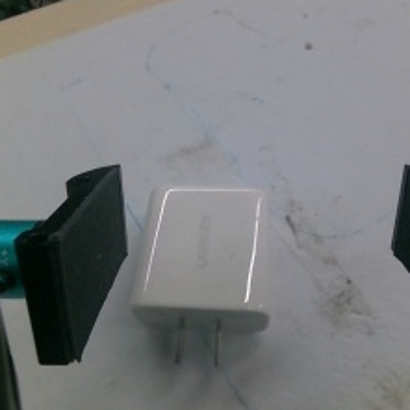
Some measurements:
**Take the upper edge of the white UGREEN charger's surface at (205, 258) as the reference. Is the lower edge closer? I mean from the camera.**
yes

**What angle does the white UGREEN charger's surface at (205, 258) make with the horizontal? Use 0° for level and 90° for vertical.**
2°

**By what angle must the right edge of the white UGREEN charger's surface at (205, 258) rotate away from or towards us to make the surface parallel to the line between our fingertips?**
0°

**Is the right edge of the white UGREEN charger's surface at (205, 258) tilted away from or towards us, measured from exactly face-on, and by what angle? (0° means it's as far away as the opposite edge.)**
towards by 3°

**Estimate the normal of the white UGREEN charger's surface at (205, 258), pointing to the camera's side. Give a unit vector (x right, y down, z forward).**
(-0.04, -0.55, -0.83)

